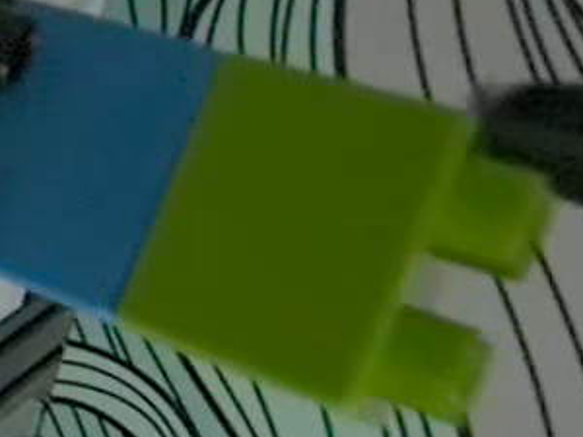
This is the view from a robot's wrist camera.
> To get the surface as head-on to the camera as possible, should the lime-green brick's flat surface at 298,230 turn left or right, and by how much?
turn it 1° right
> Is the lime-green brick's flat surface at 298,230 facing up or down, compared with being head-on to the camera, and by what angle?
8° up
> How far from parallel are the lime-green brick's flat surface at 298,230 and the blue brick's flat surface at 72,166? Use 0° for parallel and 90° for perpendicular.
9°
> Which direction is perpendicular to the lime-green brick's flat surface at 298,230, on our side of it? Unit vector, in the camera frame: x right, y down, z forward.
x=-0.01, y=-0.15, z=-0.99
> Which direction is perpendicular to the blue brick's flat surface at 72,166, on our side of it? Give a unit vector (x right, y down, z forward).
x=0.14, y=-0.12, z=-0.98
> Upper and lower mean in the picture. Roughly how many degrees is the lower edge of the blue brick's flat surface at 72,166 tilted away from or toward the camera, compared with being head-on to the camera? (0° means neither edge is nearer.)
8° toward
